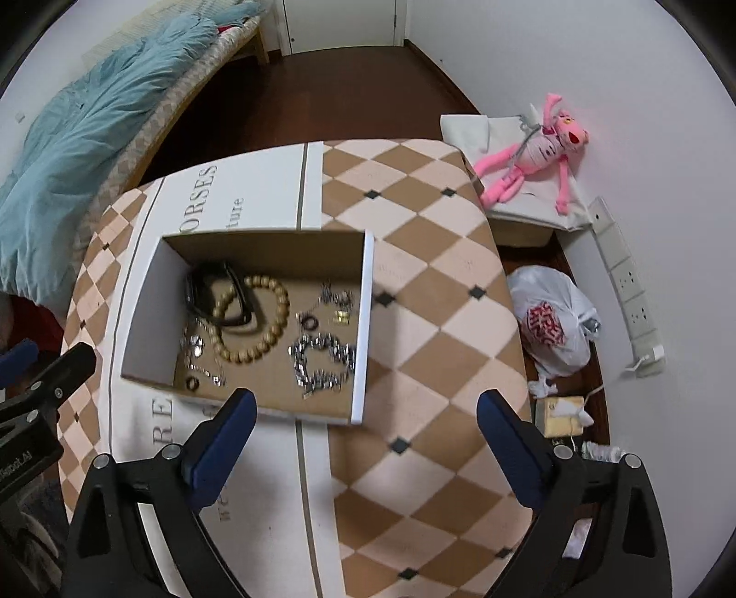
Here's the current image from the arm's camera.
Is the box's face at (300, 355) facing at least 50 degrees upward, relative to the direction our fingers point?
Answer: No.
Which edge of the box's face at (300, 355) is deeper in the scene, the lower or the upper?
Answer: Upper.
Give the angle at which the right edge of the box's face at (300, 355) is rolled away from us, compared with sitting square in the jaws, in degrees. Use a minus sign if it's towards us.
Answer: 0
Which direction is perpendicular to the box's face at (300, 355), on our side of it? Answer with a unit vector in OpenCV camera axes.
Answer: (0.01, -0.37, -0.93)
